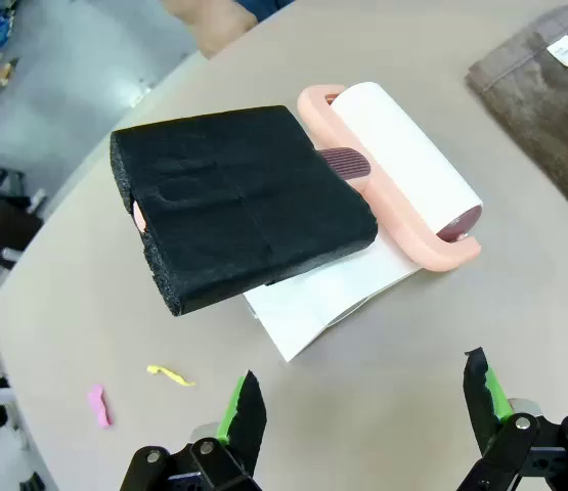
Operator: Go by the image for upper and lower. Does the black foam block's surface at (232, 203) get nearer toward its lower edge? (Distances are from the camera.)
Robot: Yes.
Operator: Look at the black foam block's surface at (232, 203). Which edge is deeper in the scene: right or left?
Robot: The right edge.
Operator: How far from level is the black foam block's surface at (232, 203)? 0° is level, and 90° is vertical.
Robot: 42°.
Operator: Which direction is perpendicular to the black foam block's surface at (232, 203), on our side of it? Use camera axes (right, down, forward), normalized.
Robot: (0.33, -0.50, -0.80)
